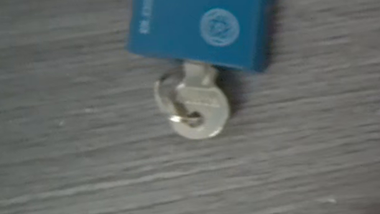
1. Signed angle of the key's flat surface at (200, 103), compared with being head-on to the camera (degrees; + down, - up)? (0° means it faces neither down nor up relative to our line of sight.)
-2
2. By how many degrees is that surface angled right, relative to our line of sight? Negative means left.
-33
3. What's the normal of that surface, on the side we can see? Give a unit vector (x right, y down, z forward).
[-0.56, -0.02, -0.83]
